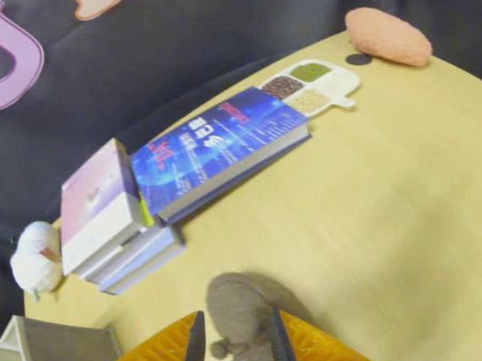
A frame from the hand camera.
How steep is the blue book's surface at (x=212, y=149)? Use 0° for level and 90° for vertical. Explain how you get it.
Normal (right, down, forward): (-0.32, -0.61, -0.72)
Up: (-0.41, -0.52, -0.75)
Result: 8 degrees.
